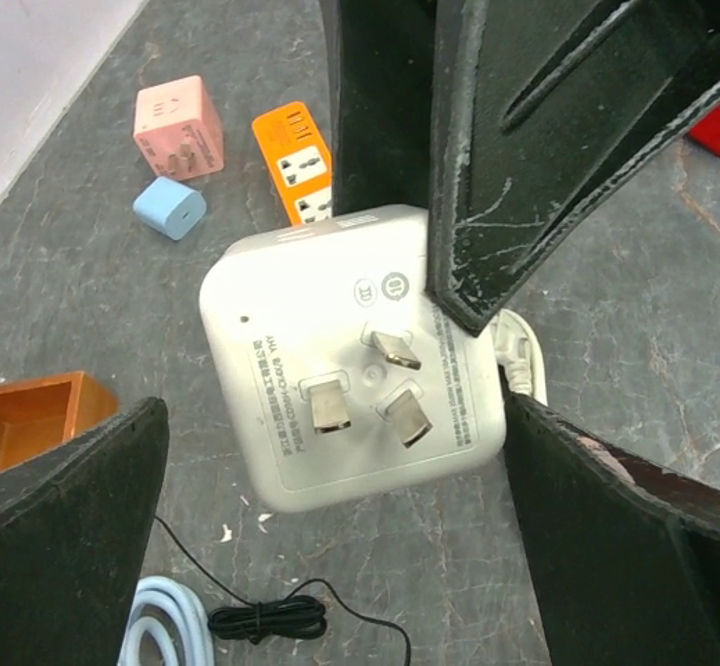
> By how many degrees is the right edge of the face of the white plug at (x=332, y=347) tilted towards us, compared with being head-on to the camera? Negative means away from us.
-1
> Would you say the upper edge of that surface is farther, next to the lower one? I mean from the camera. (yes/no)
No
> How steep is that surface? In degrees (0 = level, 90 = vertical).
45°
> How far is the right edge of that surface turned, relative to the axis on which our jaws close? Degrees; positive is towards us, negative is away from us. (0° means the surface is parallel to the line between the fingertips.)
-2
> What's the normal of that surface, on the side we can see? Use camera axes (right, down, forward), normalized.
x=0.06, y=0.20, z=-0.98
